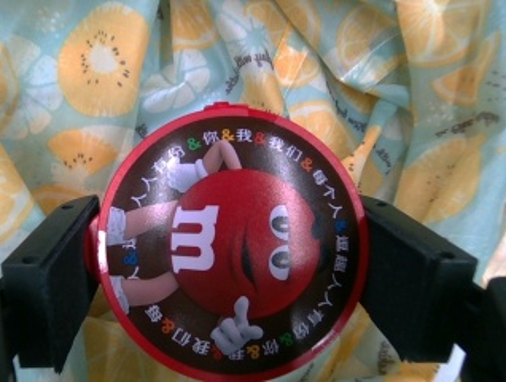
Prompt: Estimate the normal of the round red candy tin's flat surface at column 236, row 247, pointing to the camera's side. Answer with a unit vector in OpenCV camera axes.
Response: (0.21, -0.01, -0.98)

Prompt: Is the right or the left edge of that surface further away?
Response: Right

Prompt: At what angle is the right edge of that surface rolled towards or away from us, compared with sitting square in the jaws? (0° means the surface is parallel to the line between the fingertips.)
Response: Away by 1 deg

